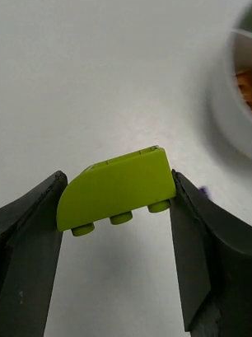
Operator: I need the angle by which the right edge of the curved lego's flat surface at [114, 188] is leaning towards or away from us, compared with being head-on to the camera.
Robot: 4 degrees towards.
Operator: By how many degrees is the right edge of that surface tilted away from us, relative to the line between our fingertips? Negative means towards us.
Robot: -1
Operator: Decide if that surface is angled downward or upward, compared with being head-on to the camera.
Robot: Down.
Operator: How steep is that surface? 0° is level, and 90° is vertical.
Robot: 13 degrees.
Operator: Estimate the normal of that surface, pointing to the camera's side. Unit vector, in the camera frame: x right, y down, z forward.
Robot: (-0.04, 0.08, -1.00)
